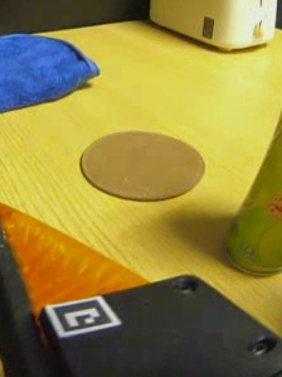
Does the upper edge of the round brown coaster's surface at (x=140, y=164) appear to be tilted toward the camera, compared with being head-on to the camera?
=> No.
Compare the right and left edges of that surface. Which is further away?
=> The right edge.
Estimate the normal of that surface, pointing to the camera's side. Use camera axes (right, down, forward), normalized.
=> x=0.19, y=-0.74, z=-0.65
